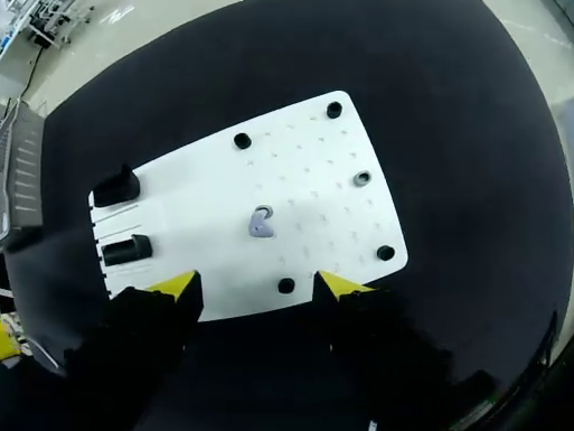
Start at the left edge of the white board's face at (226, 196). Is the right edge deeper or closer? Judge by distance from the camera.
Closer

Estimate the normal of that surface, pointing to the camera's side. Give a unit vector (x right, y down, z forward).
(-0.09, -0.05, -1.00)

